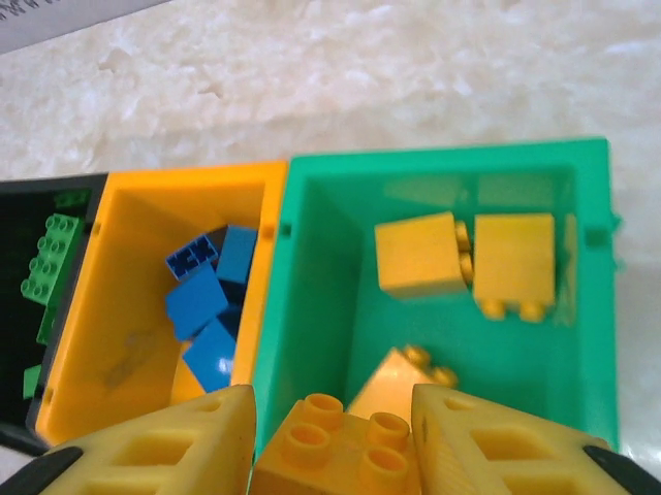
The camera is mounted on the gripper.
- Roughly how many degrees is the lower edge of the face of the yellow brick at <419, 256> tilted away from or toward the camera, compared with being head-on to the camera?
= 13° toward the camera.
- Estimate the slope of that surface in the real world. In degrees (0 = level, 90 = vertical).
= 3°.
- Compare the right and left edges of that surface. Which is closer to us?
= The right edge.
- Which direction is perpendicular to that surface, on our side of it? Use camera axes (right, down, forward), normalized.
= [-0.39, -0.24, -0.89]
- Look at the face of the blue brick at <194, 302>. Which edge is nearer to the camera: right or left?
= The right edge.
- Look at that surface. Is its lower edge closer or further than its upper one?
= Closer.
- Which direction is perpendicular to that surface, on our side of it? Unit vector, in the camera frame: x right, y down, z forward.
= [-0.37, -0.23, -0.90]
